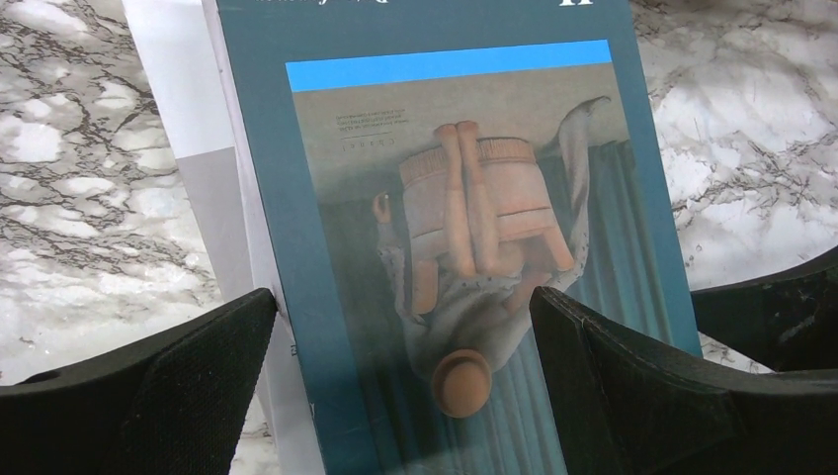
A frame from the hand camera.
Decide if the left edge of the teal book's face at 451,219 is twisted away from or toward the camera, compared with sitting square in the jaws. toward
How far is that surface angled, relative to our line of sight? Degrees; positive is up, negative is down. 8
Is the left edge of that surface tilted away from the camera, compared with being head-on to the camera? nope
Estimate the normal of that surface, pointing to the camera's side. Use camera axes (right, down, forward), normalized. (0.30, -0.09, -0.95)
